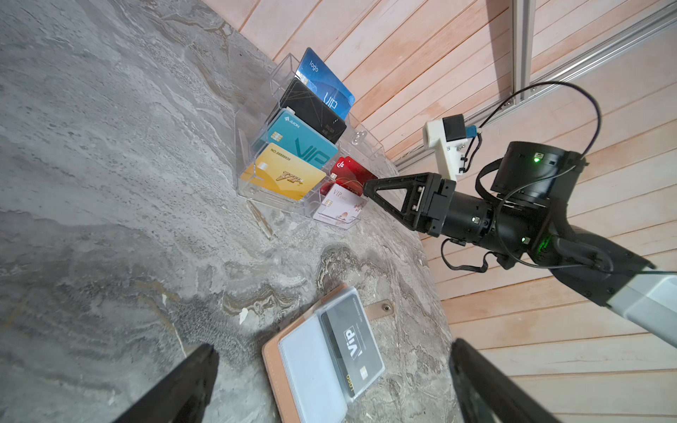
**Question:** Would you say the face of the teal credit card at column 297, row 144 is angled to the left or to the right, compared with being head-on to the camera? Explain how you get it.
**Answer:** Normal (right, down, forward): (0.32, 0.71, -0.63)
Result: Right.

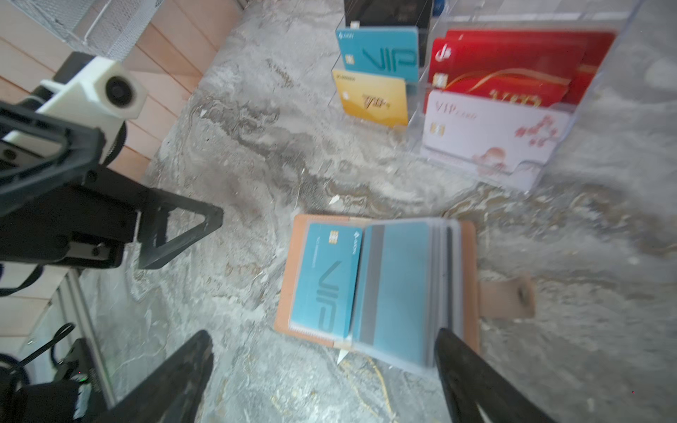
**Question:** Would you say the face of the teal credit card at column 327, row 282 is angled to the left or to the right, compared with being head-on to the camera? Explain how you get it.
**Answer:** Normal (right, down, forward): (-0.38, -0.34, -0.86)
Result: Left.

